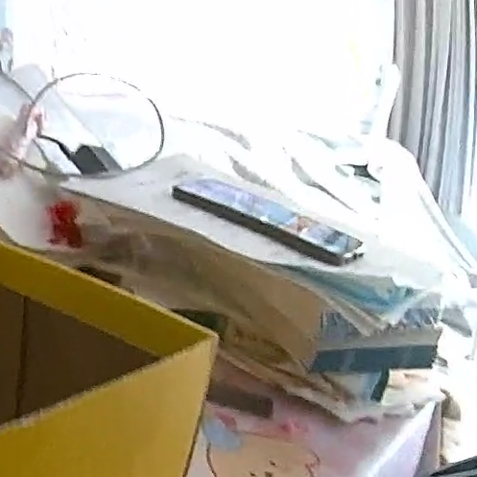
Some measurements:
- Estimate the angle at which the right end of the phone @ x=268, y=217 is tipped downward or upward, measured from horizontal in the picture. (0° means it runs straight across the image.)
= 23° down
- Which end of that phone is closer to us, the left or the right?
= right
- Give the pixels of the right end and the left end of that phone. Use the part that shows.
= x=359, y=260 and x=174, y=180
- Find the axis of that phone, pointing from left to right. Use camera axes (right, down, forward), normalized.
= (0.84, 0.31, -0.44)
